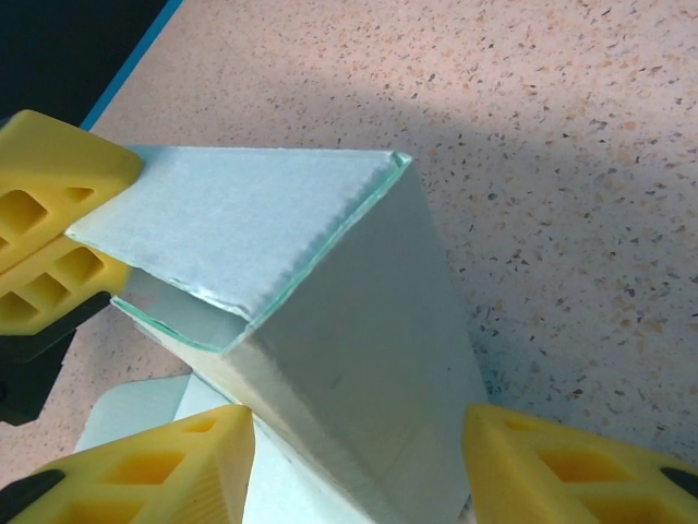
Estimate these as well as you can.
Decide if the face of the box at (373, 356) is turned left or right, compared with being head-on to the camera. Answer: Right.
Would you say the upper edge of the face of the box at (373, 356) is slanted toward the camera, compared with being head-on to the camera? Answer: Yep.
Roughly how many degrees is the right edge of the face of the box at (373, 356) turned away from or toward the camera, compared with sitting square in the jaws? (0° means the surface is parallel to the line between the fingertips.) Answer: 42 degrees away.
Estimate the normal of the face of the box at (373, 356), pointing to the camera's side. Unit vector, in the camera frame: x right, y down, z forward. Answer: (0.66, 0.25, -0.71)
